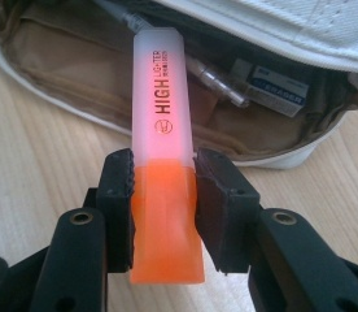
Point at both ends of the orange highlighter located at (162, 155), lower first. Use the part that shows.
(164, 283) and (161, 27)
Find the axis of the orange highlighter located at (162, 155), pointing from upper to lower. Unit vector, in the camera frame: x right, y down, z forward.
(0.04, 0.88, -0.48)
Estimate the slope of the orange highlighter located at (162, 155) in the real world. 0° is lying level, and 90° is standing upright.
6 degrees
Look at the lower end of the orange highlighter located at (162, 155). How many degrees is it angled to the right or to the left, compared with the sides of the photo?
1 degree right
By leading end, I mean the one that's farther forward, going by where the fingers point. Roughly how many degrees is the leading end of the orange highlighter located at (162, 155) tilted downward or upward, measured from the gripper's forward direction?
43 degrees up
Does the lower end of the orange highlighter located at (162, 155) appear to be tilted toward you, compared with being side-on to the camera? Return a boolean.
True
